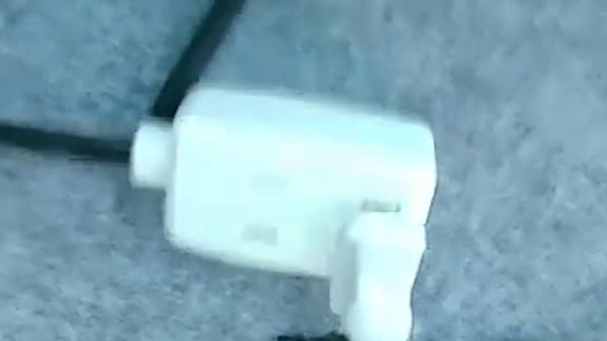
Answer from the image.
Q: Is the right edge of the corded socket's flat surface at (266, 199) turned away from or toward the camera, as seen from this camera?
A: toward the camera
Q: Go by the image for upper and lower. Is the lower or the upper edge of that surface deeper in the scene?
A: the lower edge
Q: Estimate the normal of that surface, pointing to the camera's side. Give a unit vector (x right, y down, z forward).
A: [-0.16, 0.48, -0.86]
